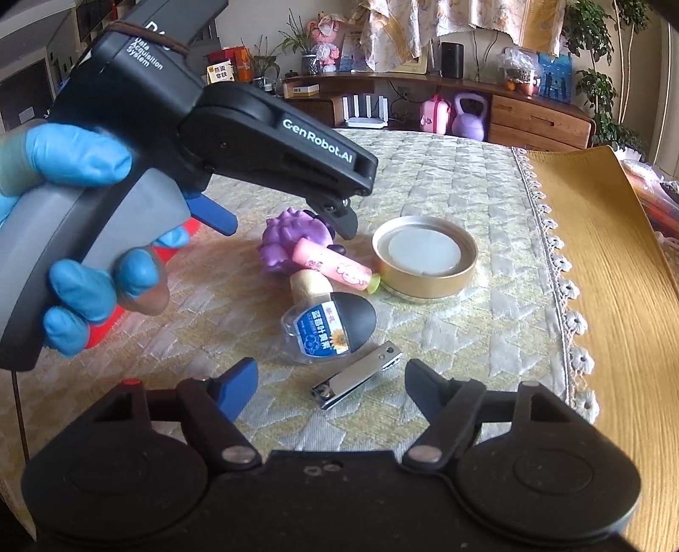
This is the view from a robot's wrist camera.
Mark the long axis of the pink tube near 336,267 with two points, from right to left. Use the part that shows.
378,286 and 294,248
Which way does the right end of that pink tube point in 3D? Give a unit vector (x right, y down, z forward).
[0.88, 0.40, 0.25]
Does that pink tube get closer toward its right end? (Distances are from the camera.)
No.
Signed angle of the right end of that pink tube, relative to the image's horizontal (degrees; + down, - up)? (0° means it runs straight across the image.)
25
